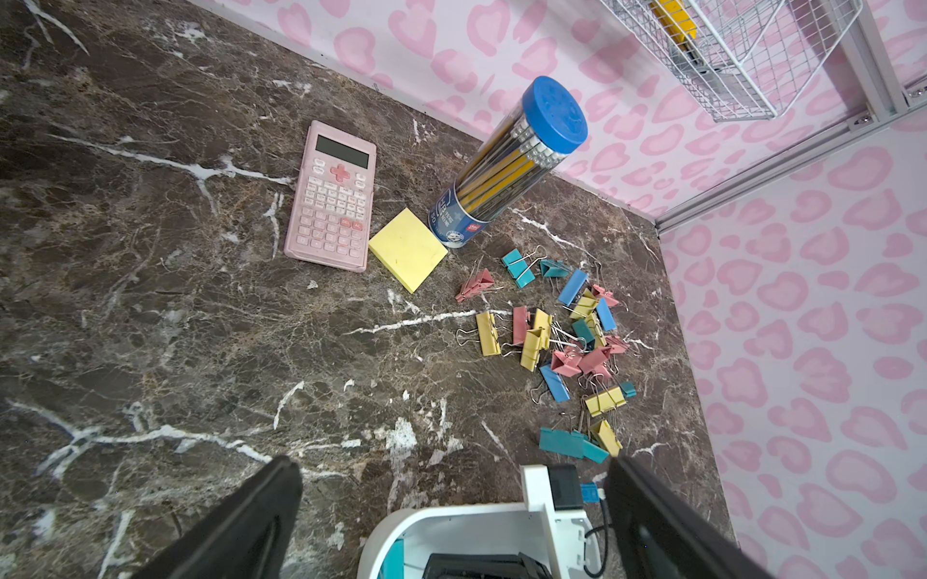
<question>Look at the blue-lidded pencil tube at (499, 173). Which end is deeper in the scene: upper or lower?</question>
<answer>the lower end</answer>
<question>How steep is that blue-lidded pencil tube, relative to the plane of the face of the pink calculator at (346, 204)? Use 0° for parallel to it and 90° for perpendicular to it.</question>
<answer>90 degrees</answer>
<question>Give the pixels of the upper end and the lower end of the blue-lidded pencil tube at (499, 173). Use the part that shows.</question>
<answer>(573, 97) and (437, 238)</answer>
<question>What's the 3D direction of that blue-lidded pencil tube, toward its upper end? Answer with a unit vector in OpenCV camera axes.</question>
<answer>[0.53, -0.34, -0.78]</answer>
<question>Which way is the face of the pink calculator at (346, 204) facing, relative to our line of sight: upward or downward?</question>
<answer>upward</answer>
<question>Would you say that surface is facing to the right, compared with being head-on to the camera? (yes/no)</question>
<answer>yes</answer>
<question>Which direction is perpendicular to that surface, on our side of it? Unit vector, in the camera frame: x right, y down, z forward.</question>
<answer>[0.53, -0.33, -0.78]</answer>
